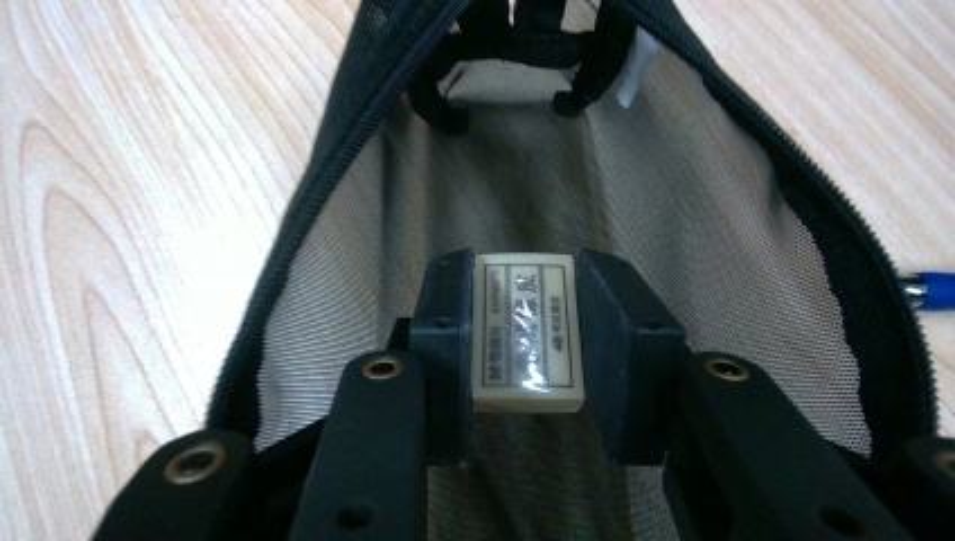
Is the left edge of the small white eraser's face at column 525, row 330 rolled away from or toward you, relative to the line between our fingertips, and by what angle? 0 degrees.
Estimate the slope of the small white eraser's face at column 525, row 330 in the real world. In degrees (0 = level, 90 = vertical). 16 degrees.
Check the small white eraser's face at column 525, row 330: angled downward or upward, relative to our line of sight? Up.
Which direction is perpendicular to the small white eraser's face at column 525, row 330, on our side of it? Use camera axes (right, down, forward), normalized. x=0.01, y=-0.51, z=-0.86
